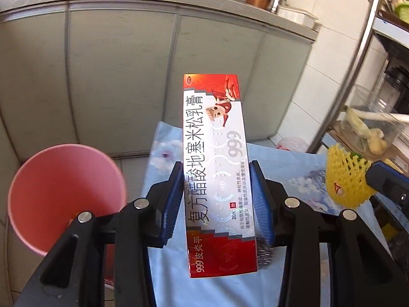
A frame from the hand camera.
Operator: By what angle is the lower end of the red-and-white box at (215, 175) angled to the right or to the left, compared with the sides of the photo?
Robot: right by 4°
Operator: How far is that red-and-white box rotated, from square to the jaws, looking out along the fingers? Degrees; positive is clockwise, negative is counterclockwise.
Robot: -6
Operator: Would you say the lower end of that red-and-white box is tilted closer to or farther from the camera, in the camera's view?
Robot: closer
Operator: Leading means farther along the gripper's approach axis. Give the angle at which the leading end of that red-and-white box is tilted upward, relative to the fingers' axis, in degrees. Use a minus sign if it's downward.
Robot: 50
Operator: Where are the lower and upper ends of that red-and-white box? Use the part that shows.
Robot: (223, 276) and (208, 72)
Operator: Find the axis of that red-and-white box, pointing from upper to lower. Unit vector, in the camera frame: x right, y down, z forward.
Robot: (0.05, 0.97, -0.25)
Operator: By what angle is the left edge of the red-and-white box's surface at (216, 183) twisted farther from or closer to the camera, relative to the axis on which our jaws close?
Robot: closer by 2°
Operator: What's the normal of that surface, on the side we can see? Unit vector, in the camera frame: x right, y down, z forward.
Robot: (-0.01, -0.25, -0.97)
